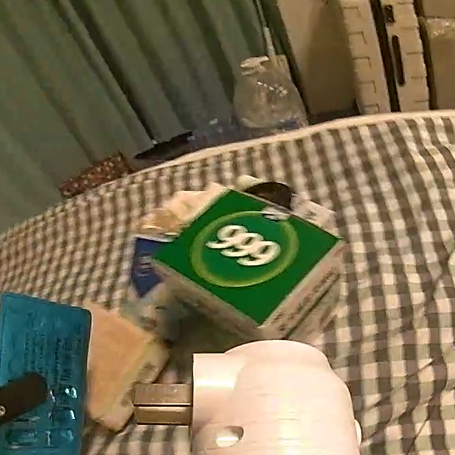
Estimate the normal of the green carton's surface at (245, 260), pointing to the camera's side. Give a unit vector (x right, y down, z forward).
(-0.19, -0.67, -0.72)
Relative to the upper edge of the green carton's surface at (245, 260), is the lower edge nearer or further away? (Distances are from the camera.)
nearer
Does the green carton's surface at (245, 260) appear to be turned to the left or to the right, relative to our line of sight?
left
